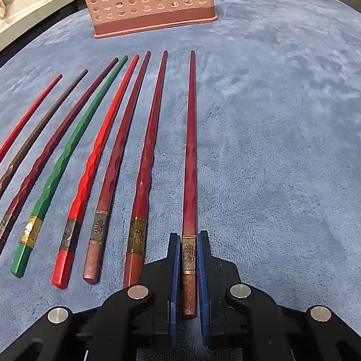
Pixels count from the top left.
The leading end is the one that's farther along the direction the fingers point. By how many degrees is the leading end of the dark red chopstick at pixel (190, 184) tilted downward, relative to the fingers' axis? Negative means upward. -37
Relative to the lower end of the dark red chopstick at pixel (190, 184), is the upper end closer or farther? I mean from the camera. farther
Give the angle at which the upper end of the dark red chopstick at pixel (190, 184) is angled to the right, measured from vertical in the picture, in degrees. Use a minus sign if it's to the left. 1
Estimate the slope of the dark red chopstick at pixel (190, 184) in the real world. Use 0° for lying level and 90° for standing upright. 1 degree
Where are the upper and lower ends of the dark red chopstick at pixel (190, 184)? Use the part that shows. (193, 50) and (188, 318)
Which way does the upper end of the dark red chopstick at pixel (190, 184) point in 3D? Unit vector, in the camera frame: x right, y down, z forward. [0.04, -0.79, 0.61]
